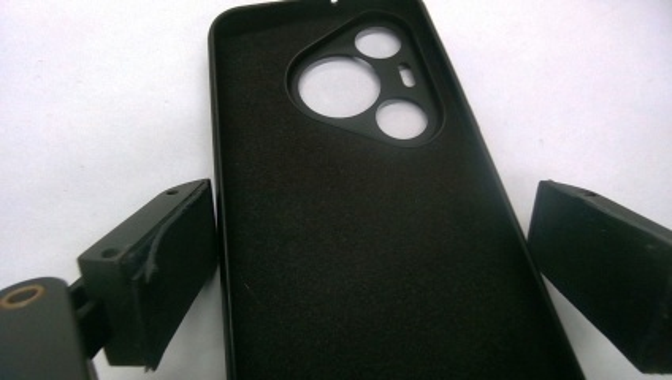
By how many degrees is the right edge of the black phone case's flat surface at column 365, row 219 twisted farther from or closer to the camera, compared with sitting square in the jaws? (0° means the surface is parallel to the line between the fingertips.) 1 degree farther
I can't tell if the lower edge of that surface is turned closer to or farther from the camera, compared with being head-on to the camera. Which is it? Closer
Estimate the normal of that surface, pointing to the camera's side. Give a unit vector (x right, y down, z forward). [0.02, -0.46, -0.89]
